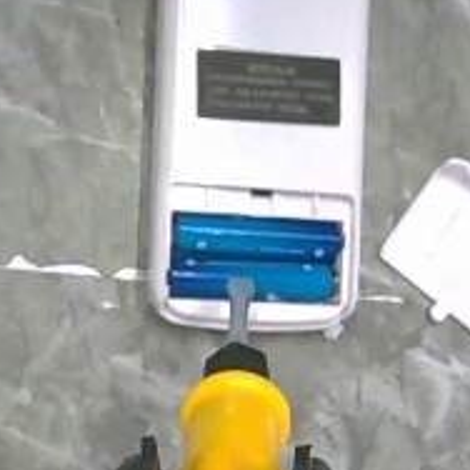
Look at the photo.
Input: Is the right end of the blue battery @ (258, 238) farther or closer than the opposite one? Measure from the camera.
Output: farther
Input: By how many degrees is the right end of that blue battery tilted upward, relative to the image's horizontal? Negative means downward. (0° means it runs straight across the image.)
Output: -3
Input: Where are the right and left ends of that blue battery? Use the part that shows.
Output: (343, 243) and (172, 233)
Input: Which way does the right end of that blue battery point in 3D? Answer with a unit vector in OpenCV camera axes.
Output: [0.98, 0.06, 0.21]
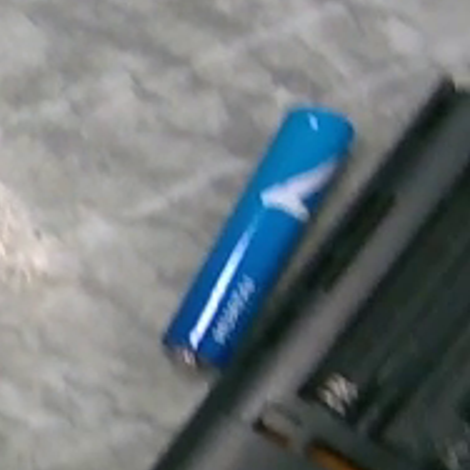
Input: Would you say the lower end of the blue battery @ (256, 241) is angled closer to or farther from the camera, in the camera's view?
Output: closer
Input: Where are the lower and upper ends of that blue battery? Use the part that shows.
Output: (189, 364) and (328, 109)
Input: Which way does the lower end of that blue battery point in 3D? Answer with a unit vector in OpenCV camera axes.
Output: [-0.41, 0.87, -0.25]
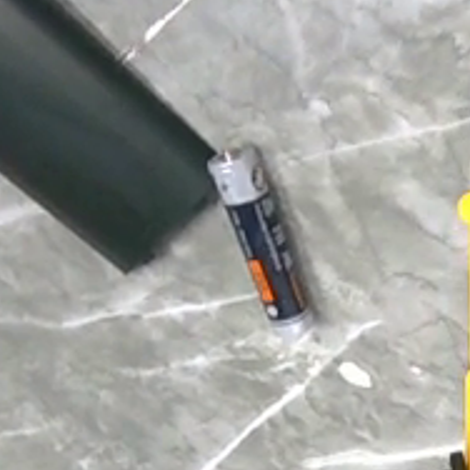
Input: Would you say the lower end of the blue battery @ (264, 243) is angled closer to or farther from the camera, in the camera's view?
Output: farther
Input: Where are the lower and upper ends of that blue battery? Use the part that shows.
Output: (294, 334) and (232, 148)
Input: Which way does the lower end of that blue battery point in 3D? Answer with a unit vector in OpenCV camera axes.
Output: [0.29, 0.91, 0.28]
